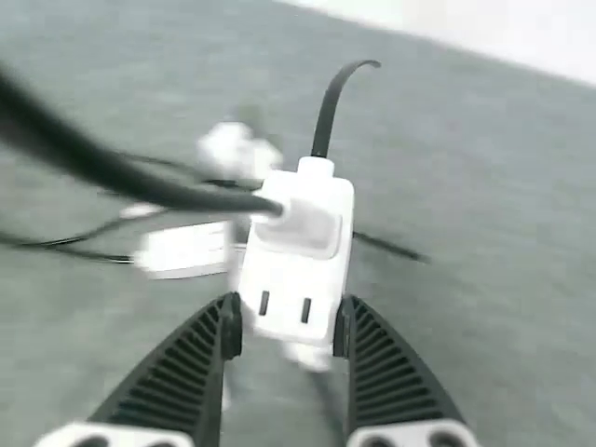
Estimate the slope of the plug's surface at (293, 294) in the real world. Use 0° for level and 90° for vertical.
17°
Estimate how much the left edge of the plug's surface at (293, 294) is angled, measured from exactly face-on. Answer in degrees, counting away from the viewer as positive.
5
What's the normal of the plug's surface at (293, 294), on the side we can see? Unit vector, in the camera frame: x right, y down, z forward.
(-0.08, -0.27, -0.96)
